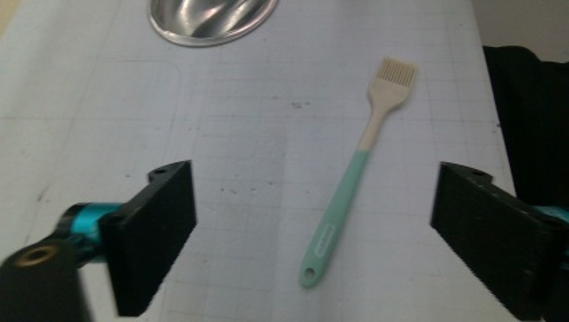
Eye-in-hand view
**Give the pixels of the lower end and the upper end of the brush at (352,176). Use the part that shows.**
(304,287) and (401,61)

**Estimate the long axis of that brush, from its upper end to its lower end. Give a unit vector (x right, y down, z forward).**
x=-0.44, y=0.85, z=-0.30

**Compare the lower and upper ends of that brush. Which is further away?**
Upper

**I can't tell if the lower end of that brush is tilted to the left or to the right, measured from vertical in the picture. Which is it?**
Left

